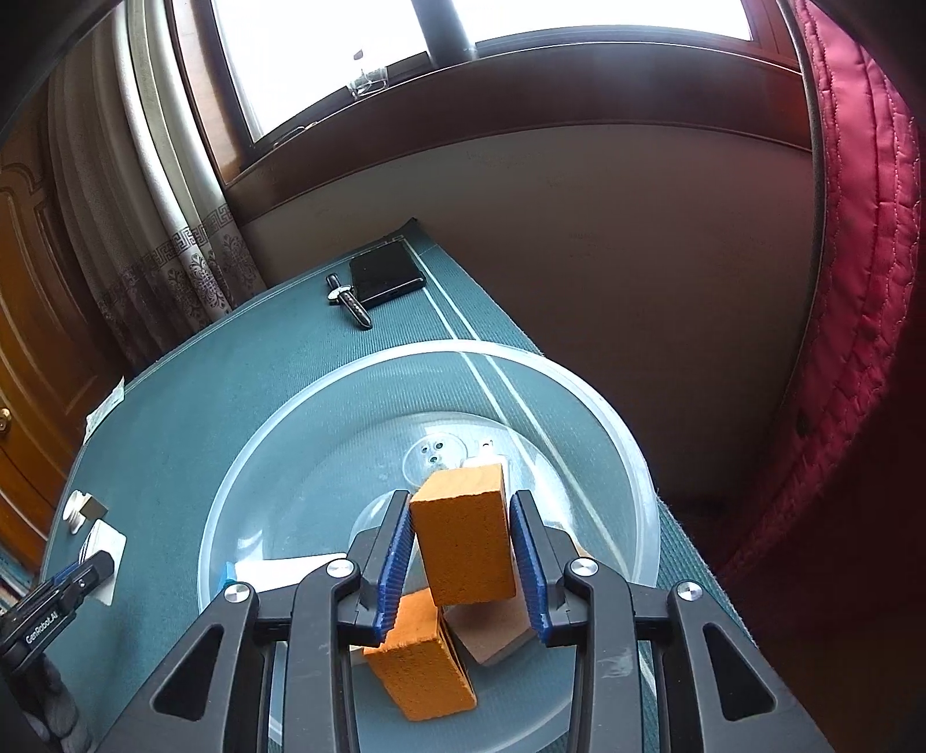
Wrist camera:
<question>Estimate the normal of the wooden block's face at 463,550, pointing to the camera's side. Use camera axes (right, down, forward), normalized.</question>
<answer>[-0.06, -0.05, -1.00]</answer>
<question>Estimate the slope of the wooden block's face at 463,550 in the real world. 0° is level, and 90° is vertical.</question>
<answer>46°</answer>
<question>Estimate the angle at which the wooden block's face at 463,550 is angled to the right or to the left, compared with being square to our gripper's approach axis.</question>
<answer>Left by 3°</answer>
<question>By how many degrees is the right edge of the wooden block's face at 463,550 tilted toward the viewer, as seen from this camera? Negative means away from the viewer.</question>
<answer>4</answer>
